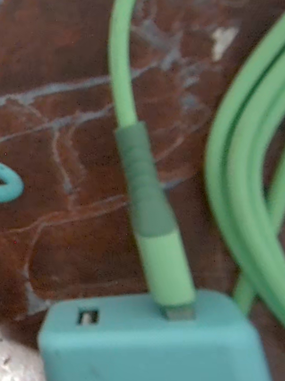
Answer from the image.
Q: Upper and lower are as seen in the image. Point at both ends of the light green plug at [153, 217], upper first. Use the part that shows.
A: [128, 125] and [180, 319]
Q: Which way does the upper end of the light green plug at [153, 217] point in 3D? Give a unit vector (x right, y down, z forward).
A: [-0.23, -0.96, 0.13]
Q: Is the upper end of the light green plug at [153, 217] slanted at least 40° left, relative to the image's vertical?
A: no
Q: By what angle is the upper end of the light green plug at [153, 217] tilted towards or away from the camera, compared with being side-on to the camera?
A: 4° away
